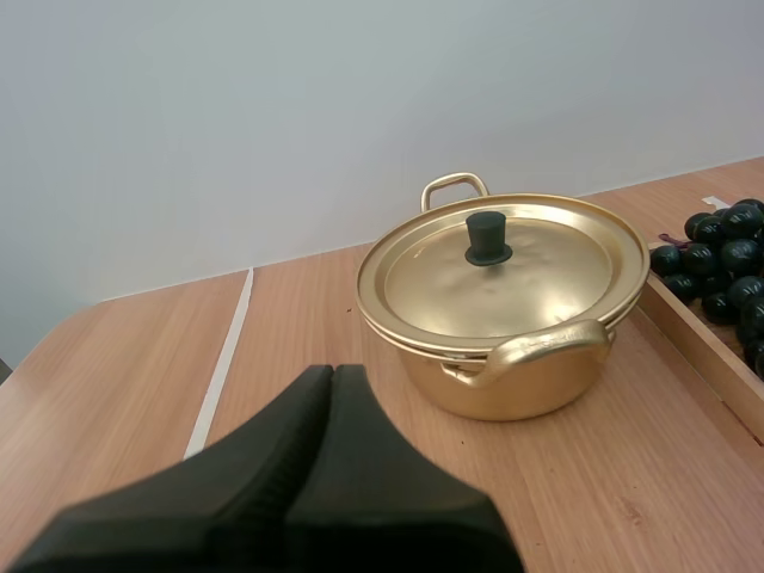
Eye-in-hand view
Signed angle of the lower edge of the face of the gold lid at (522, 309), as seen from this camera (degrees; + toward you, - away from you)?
52
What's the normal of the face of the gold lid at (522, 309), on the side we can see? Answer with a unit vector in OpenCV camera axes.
(-0.23, -0.82, -0.52)
